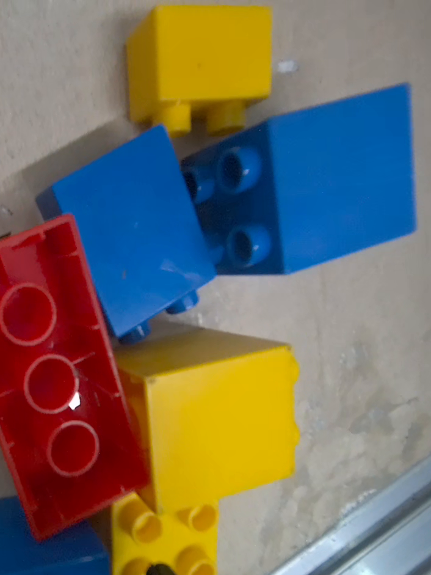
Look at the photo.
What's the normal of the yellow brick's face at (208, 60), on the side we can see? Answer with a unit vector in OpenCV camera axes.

x=0.56, y=0.04, z=-0.82

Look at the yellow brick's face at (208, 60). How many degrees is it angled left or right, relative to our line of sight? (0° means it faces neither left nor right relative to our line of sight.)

33° right

